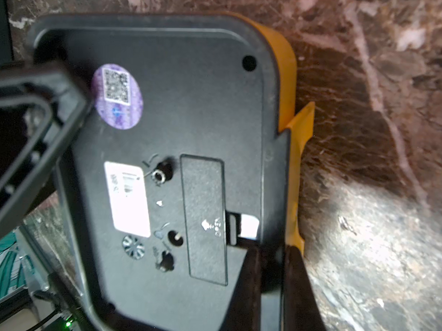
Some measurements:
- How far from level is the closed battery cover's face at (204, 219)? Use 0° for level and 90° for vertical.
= 16 degrees.
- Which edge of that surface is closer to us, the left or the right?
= Right.
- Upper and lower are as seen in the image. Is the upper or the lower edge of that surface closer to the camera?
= Upper.
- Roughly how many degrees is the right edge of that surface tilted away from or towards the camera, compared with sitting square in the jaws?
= 14 degrees towards.
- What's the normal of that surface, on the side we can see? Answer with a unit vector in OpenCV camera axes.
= (-0.43, 0.39, -0.82)
